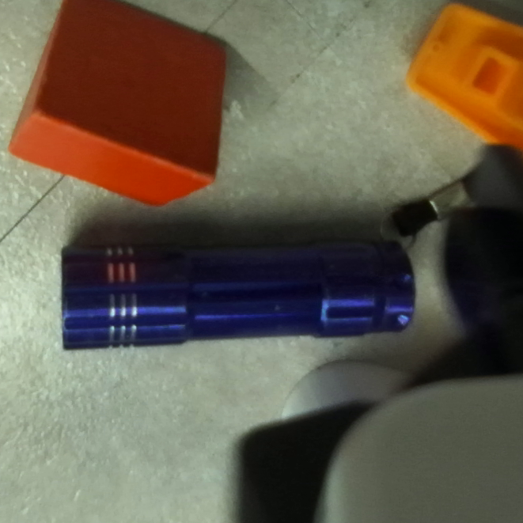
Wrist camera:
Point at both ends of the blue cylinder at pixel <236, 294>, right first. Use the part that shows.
<414, 286> and <61, 302>
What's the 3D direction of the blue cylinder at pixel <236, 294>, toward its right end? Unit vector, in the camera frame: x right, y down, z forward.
(0.97, -0.04, 0.26)
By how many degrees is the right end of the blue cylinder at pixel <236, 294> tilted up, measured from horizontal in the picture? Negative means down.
2
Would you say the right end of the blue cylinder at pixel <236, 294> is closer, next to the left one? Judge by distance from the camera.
No.
